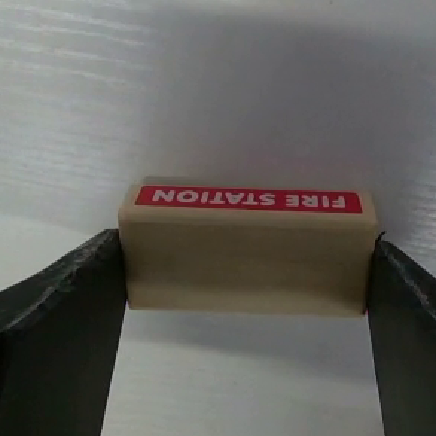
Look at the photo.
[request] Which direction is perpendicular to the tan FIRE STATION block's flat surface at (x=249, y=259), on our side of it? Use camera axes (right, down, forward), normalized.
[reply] [-0.13, 0.51, -0.85]
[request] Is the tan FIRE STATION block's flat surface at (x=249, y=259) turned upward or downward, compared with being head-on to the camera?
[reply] down
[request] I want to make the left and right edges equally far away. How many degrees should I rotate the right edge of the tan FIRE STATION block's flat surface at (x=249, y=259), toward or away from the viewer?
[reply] turn it away from the viewer by 6°
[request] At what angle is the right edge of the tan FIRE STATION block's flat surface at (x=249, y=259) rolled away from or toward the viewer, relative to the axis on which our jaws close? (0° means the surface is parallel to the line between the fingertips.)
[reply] toward by 2°
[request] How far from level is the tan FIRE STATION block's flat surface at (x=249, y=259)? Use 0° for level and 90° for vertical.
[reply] 1°
